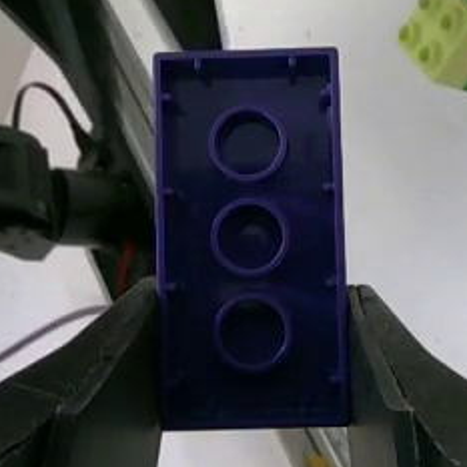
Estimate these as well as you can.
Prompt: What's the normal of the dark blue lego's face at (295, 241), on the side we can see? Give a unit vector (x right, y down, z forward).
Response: [-0.10, -0.07, -0.99]

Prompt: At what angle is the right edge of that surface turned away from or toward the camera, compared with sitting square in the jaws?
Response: 1° toward.

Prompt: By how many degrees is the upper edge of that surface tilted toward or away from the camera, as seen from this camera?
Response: 3° away.

